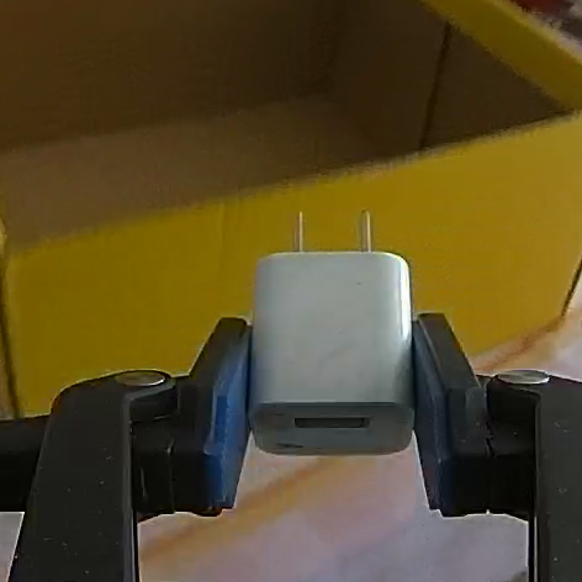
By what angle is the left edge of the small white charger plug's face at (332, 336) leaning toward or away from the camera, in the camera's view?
1 degree away
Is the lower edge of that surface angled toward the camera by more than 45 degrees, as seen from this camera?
no
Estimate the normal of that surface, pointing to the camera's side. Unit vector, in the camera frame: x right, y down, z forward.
x=-0.06, y=-0.48, z=-0.87
